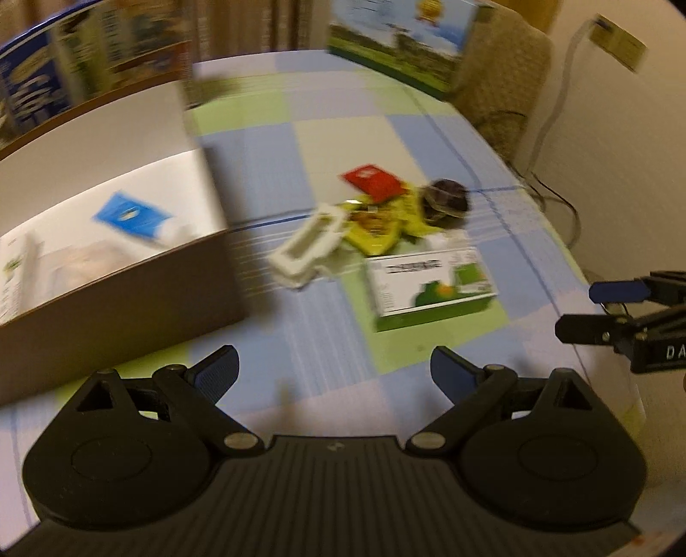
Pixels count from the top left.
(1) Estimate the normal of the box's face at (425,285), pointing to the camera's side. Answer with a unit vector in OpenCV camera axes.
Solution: [0.12, -0.49, -0.86]
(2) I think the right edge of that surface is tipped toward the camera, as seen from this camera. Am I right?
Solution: no
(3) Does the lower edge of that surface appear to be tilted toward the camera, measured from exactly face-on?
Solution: yes
